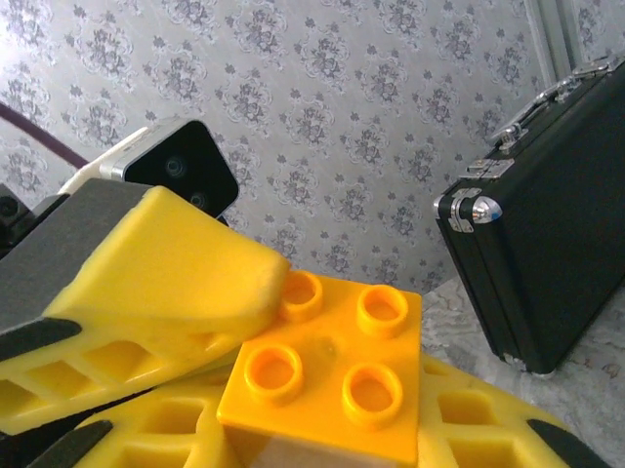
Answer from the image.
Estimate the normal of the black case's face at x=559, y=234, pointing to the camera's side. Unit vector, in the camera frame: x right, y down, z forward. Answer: x=0.47, y=0.13, z=-0.87
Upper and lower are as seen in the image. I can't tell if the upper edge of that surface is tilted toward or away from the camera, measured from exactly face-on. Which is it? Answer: toward the camera
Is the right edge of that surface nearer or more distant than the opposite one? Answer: more distant
